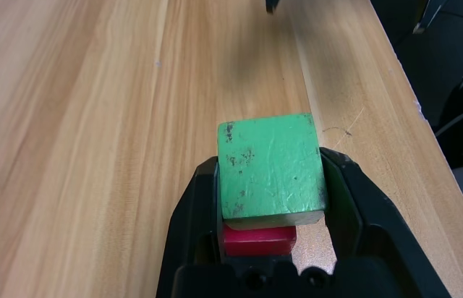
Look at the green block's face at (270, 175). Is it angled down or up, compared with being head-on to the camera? Up
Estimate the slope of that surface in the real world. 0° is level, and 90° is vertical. 8 degrees
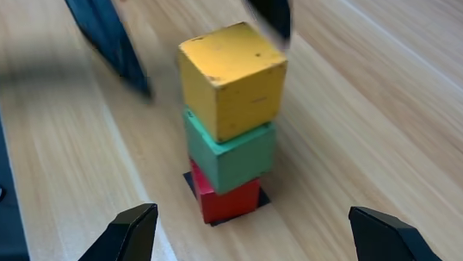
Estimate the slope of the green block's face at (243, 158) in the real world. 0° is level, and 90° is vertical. 87 degrees
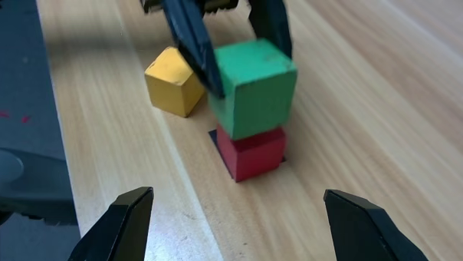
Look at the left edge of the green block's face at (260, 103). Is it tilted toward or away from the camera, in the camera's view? Toward
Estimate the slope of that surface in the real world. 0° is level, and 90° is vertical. 85 degrees
